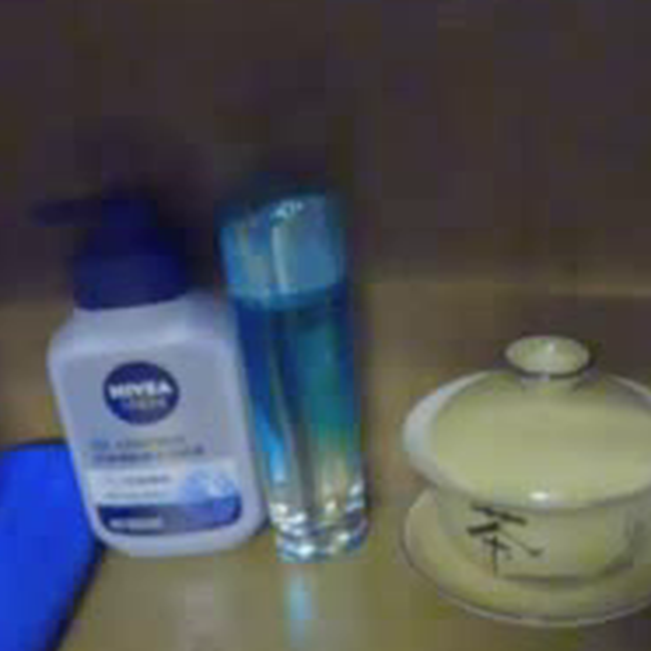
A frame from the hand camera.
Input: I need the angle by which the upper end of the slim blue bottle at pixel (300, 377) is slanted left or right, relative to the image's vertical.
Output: 8 degrees left
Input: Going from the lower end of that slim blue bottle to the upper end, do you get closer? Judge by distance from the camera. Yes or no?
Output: Yes
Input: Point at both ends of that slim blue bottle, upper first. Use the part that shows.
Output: (276, 195) and (325, 560)
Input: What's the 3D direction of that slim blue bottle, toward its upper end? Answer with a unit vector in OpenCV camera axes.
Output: x=-0.09, y=-0.91, z=-0.41
